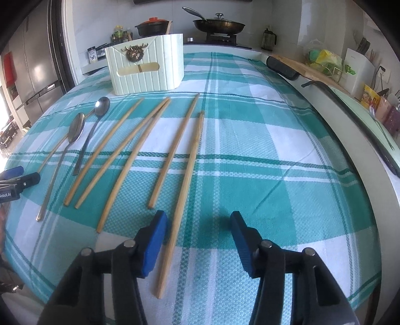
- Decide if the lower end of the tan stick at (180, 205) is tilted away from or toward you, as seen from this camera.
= toward
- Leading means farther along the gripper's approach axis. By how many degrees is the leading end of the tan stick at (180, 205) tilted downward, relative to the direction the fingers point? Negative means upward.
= -37
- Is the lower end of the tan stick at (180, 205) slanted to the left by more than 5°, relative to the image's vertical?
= yes
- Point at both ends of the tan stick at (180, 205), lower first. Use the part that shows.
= (159, 298) and (204, 111)
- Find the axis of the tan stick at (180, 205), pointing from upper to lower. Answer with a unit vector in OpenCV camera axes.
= [-0.15, 0.74, -0.66]
